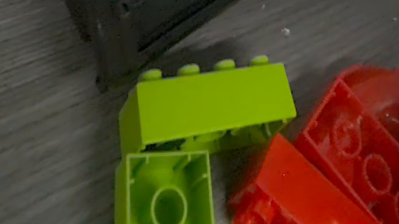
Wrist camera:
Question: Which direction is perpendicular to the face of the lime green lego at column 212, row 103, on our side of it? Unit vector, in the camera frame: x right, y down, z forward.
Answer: x=0.31, y=-0.26, z=-0.91

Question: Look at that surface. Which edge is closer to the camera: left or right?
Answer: Left.

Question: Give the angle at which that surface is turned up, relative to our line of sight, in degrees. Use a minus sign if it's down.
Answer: 17

